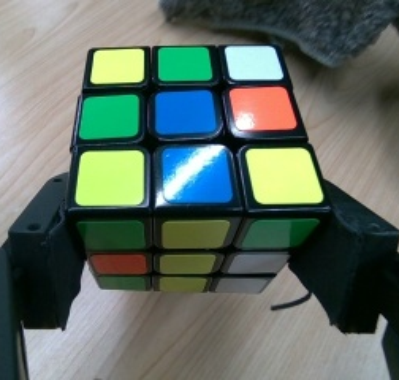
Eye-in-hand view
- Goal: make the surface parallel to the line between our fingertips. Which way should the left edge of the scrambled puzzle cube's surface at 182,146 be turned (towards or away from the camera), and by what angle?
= Turn it towards the camera by 2 degrees.
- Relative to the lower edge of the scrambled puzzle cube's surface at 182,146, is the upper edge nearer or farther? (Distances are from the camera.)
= Farther.
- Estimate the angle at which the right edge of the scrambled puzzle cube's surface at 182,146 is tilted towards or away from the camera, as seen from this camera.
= Away by 3 degrees.
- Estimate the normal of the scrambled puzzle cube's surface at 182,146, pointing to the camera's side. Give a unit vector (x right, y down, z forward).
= [0.09, -0.50, -0.86]
